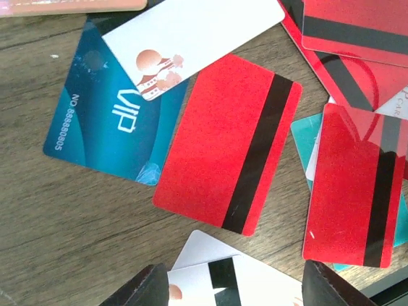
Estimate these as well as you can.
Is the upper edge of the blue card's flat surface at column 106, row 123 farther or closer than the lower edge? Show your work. Normal (right, down, forward): [0.08, -0.09, -0.99]
Result: Farther.
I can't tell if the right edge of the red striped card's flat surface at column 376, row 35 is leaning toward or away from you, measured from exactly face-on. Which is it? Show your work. Normal (right, down, forward): [0.08, -0.10, -0.99]
Result: Away.
